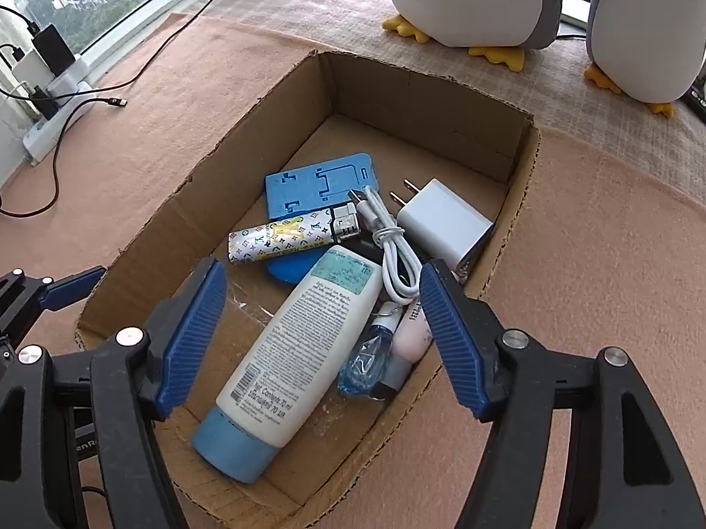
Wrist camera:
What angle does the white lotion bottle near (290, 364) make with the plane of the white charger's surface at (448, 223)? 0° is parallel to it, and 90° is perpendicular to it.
3°.
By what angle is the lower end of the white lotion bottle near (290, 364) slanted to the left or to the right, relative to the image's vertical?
32° left.
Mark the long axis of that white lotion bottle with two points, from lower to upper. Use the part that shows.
(220, 470) and (356, 252)
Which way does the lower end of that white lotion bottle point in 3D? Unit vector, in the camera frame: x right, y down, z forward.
[-0.46, 0.84, -0.29]
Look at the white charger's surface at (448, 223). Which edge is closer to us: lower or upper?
Lower.
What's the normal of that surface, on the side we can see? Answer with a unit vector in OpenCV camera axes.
[-0.14, -0.34, -0.93]
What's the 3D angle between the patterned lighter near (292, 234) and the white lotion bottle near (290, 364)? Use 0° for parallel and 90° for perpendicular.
50°.
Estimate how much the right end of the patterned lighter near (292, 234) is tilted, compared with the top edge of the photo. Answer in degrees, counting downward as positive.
-14
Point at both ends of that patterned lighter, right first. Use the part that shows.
(357, 217) and (226, 250)
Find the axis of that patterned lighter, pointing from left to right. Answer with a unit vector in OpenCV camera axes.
[0.97, -0.25, -0.03]
